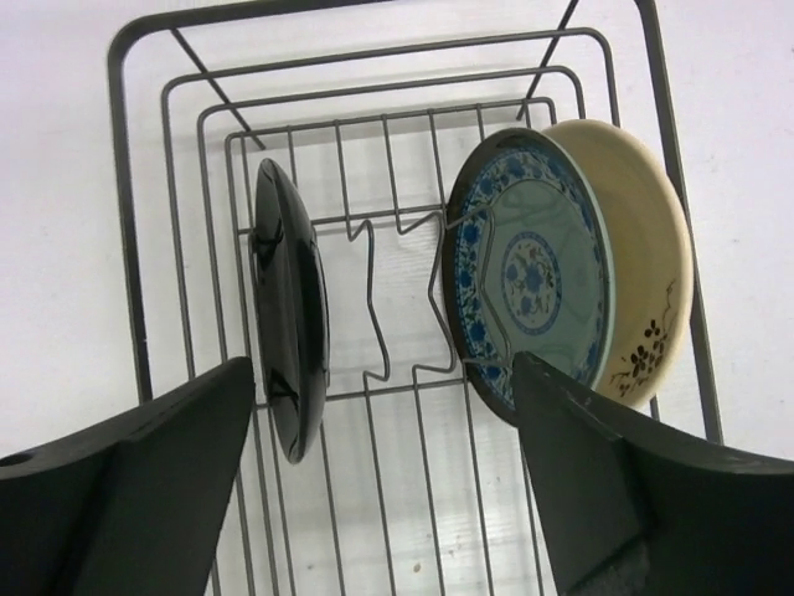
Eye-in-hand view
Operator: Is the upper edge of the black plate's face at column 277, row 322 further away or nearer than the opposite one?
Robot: nearer
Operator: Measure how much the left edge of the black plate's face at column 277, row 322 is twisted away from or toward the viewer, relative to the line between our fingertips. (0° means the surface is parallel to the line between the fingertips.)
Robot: away by 64 degrees
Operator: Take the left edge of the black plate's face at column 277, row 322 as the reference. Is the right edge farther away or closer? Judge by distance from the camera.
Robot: closer
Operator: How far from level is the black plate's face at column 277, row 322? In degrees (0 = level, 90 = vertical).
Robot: 66 degrees
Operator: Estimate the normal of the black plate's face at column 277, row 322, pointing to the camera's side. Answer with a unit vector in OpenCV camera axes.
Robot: x=-0.90, y=0.11, z=-0.41
